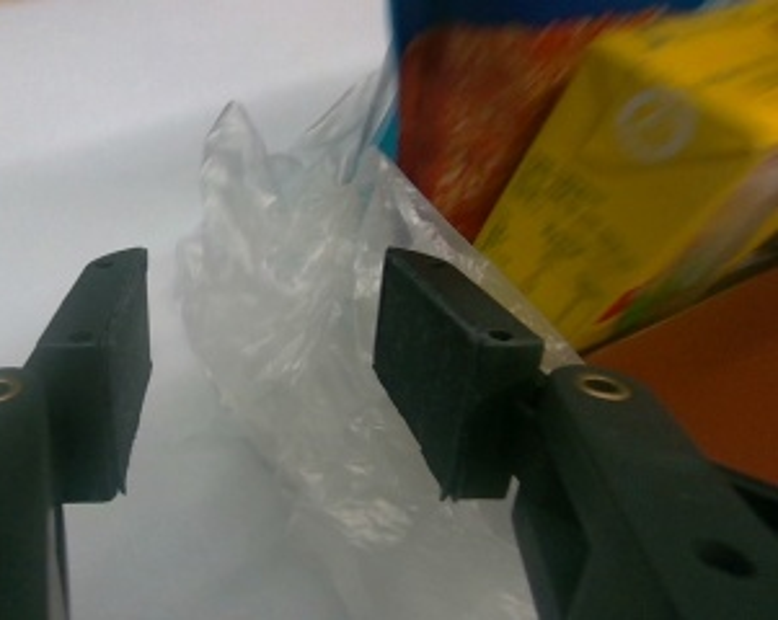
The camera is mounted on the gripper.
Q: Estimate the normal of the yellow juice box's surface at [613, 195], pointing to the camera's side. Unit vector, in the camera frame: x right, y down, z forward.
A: x=-0.75, y=0.33, z=-0.58
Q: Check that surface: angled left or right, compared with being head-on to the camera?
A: Left
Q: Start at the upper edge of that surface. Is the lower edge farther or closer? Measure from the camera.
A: Farther
